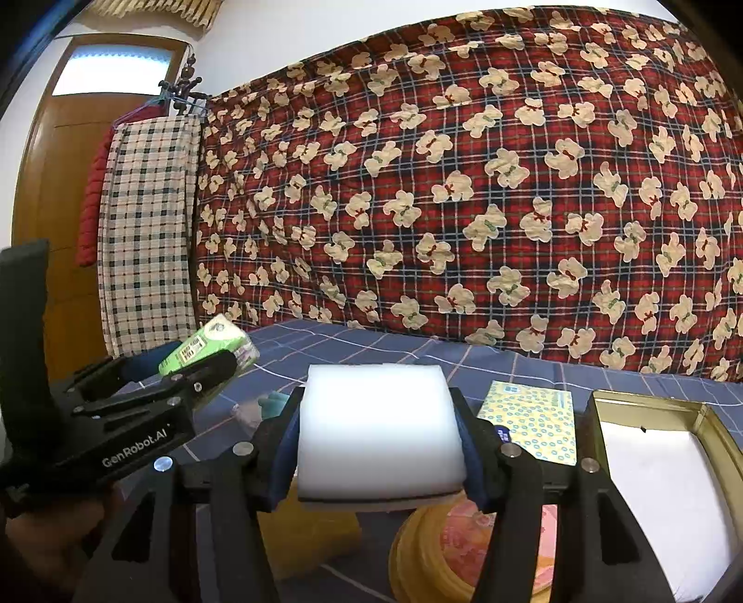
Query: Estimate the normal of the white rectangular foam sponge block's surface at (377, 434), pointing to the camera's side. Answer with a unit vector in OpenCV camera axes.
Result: (0.04, -0.83, -0.56)
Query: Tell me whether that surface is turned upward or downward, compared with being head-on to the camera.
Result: Up
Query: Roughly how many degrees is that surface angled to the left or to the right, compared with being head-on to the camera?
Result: Right by 3°
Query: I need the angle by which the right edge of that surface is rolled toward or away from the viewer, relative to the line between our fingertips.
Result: Away by 2°
